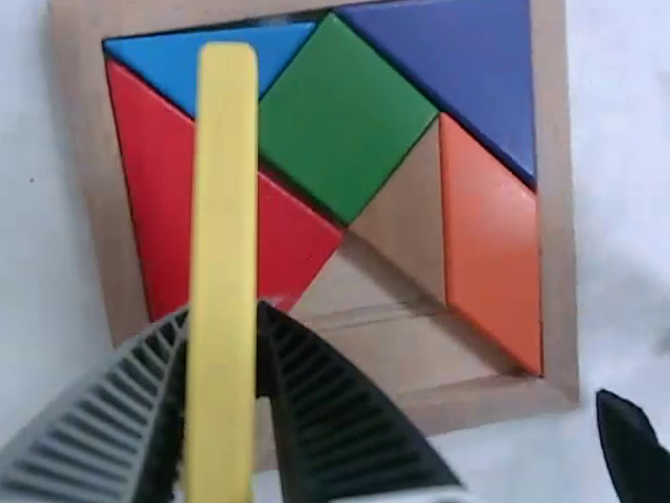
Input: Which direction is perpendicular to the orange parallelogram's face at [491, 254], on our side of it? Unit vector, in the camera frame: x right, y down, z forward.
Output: [0.24, 0.30, -0.92]
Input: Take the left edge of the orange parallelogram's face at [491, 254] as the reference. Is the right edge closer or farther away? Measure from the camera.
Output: farther away
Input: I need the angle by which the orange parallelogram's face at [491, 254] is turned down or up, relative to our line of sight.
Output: 20° down
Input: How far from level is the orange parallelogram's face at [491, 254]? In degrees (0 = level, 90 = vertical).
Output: 1°
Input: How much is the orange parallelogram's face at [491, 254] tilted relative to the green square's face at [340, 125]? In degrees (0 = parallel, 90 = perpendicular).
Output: 1°
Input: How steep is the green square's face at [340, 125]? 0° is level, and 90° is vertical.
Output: 1°
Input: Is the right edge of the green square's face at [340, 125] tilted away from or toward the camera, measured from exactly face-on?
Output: away from the camera
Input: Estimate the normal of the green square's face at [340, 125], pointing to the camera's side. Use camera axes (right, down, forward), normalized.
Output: [0.23, 0.30, -0.93]
